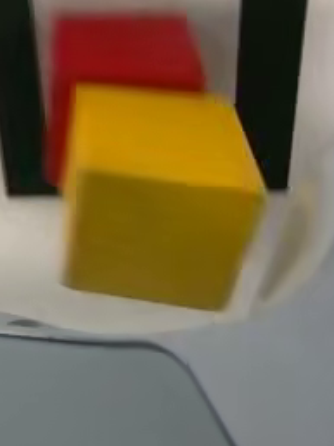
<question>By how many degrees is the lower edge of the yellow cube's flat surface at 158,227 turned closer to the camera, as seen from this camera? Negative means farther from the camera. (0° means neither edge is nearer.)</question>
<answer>-41</answer>
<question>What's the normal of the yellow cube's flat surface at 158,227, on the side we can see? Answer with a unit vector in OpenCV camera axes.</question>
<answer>(0.07, 0.65, -0.76)</answer>
